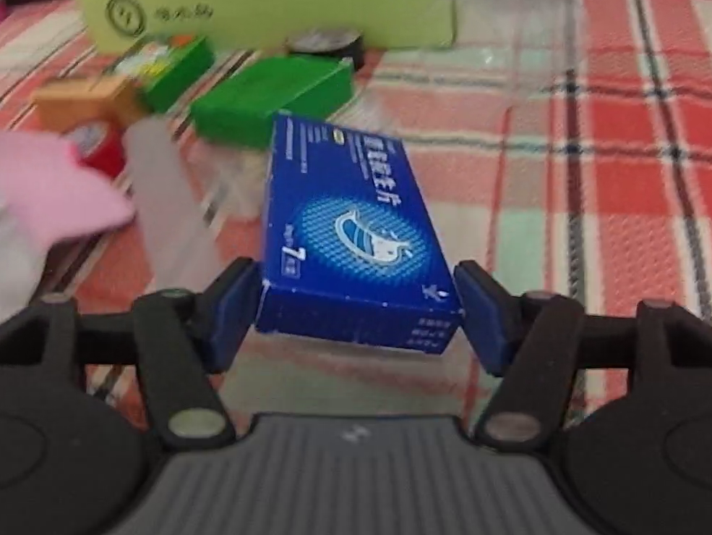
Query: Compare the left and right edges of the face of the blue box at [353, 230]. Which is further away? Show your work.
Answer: Normal (right, down, forward): [0.24, -0.72, -0.65]
Result: the right edge
